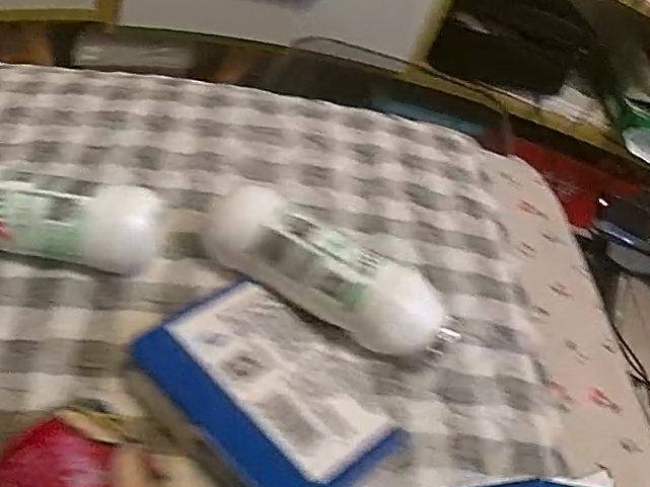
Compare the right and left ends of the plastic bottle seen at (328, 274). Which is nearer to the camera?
right
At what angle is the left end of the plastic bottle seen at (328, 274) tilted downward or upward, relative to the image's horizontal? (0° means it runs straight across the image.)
up by 30 degrees
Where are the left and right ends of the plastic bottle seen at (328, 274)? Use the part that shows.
(210, 209) and (445, 343)
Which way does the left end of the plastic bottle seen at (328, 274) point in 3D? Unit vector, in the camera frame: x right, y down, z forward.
(-0.85, -0.50, 0.20)
